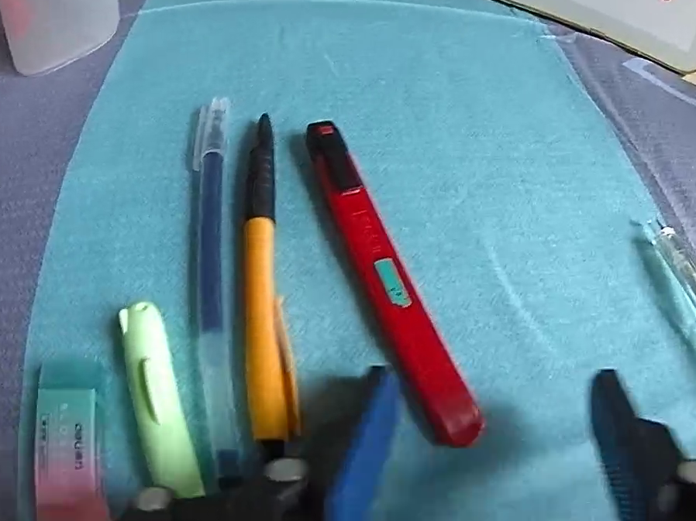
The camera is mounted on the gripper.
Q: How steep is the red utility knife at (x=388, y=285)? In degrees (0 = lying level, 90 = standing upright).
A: 1°
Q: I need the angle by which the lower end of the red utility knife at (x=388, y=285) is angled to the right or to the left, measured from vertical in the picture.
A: 25° right
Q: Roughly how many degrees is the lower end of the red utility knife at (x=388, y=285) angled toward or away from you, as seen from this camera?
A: 28° toward
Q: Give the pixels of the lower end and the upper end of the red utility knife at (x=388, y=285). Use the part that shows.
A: (x=469, y=444) and (x=316, y=121)
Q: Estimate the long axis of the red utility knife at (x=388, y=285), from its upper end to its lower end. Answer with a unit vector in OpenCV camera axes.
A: x=0.35, y=0.80, z=-0.48
